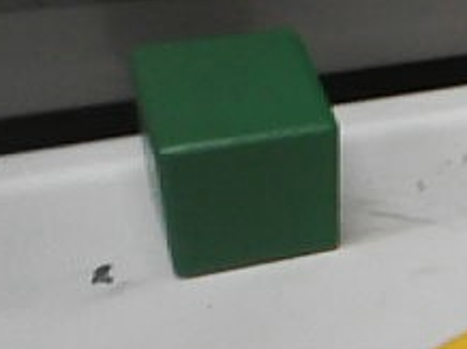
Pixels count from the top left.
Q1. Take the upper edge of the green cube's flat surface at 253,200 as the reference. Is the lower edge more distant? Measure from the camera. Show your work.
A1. Normal (right, down, forward): (0.19, 0.64, -0.75)
Result: Yes.

